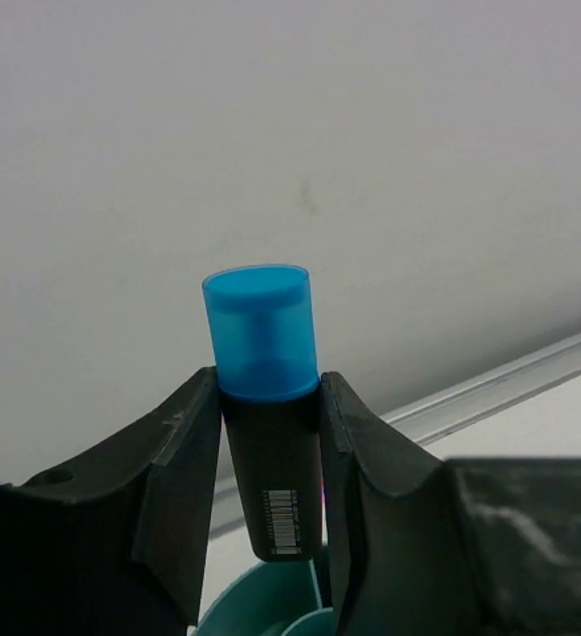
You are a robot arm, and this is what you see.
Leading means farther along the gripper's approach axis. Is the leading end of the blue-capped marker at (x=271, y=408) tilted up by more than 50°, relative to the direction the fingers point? Yes
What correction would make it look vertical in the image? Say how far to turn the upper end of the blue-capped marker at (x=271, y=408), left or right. Turn it right by 6°
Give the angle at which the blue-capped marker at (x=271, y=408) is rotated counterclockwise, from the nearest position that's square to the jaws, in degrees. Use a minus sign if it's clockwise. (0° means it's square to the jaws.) 4
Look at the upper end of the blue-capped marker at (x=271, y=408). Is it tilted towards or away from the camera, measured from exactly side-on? Towards the camera
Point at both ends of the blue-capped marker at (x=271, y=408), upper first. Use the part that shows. (x=257, y=266) and (x=286, y=562)
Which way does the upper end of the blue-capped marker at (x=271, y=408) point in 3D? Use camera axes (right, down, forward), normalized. [-0.07, -0.92, -0.39]
